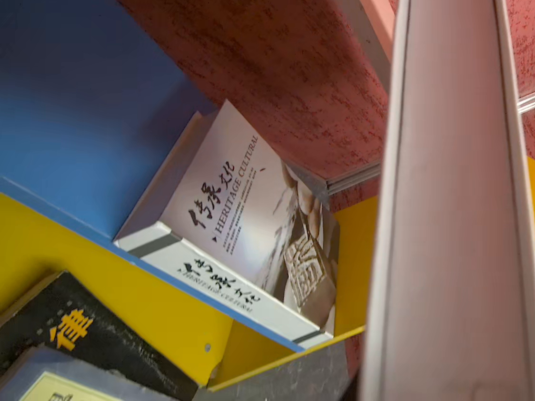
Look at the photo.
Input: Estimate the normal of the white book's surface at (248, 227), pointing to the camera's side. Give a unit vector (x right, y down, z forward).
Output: x=0.78, y=-0.30, z=-0.55
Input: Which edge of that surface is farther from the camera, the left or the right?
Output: The right edge
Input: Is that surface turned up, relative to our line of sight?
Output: Yes
